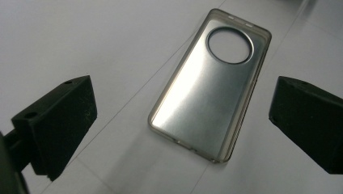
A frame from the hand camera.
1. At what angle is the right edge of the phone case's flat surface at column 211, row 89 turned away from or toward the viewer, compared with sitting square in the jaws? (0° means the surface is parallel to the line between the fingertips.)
5 degrees away from the viewer
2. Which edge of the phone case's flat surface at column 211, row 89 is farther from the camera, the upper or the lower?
the upper edge
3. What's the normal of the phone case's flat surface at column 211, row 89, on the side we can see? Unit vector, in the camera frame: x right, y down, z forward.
[0.09, -0.40, -0.91]
